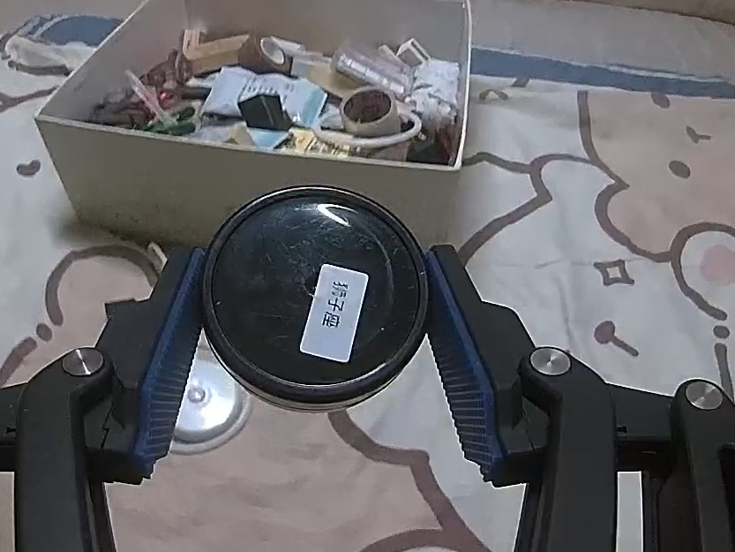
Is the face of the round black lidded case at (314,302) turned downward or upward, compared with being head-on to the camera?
Up
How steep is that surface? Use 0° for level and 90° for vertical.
17 degrees
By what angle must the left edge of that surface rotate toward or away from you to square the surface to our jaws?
Turn it away from me by 1 degree
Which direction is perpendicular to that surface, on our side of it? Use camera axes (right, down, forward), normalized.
(0.10, -0.37, -0.92)
